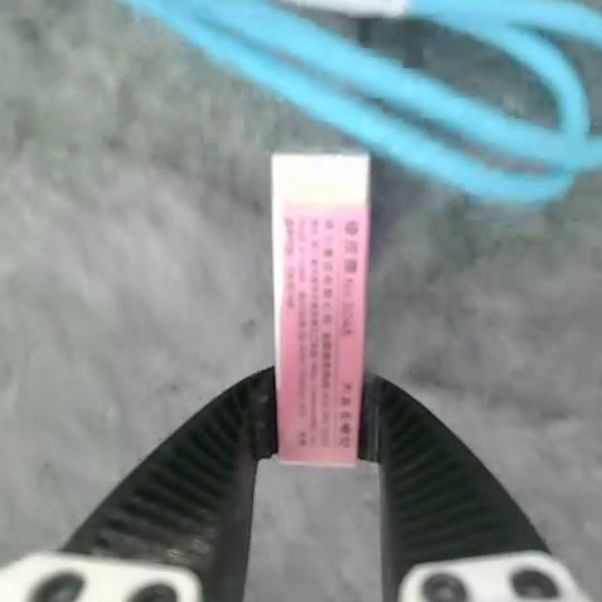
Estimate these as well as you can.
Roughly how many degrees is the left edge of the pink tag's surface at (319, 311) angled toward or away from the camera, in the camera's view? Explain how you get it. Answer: Normal (right, down, forward): (-0.10, 0.37, -0.92)
Result: 4 degrees away.
